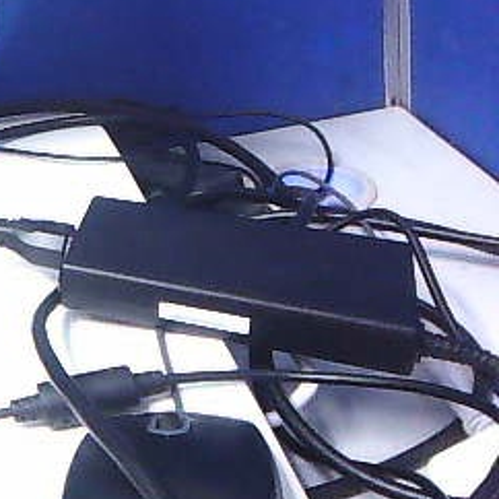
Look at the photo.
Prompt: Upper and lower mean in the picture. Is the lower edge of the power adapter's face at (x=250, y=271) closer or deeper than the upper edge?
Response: closer

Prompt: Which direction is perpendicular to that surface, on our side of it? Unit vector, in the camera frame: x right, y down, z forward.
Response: (0.09, -0.83, -0.56)

